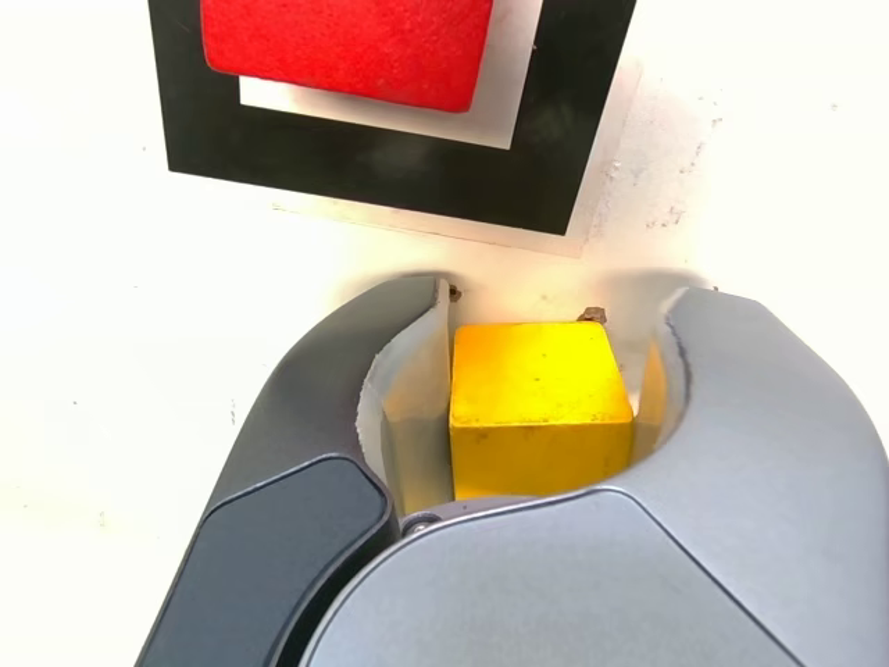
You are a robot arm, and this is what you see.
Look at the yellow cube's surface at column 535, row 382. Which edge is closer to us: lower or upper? The lower edge
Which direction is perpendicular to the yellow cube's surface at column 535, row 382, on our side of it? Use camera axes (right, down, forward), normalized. x=-0.05, y=-0.78, z=-0.63
